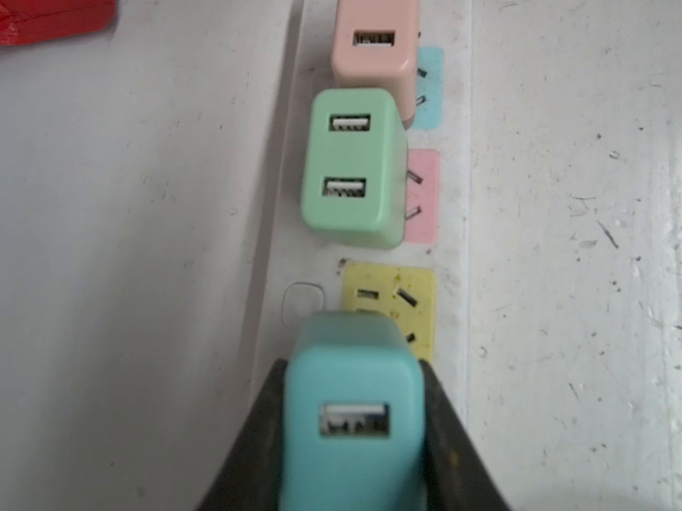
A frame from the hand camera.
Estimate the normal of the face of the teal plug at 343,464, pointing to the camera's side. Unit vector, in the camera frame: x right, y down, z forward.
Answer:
(0.01, 0.17, -0.99)
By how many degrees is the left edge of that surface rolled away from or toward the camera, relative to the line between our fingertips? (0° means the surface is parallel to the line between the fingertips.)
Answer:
Toward the camera by 1°
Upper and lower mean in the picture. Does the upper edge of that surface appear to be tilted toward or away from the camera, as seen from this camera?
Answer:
Toward the camera
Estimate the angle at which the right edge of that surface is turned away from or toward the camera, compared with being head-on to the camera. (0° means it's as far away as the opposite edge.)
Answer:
Away from the camera by 1°
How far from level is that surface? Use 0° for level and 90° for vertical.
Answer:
19°
